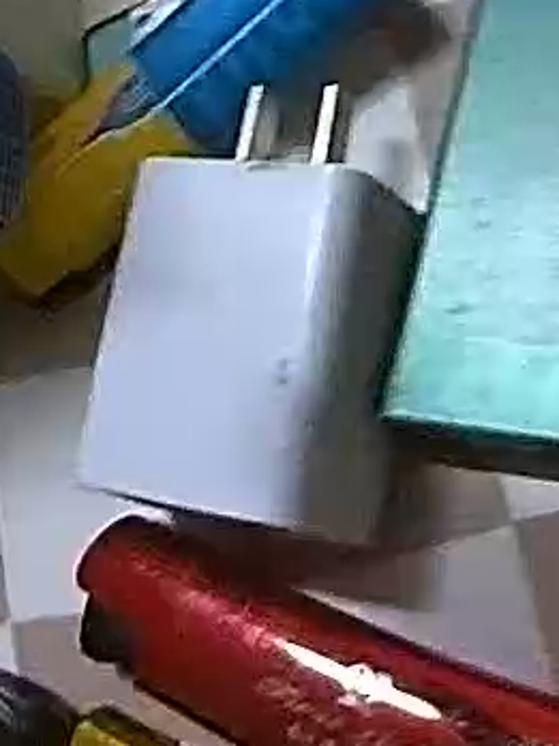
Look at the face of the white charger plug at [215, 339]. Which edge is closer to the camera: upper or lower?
lower
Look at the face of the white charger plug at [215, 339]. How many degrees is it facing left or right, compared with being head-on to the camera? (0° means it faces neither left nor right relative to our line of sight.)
34° left
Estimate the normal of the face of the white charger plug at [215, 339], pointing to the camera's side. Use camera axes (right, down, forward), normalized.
[-0.51, -0.22, -0.83]
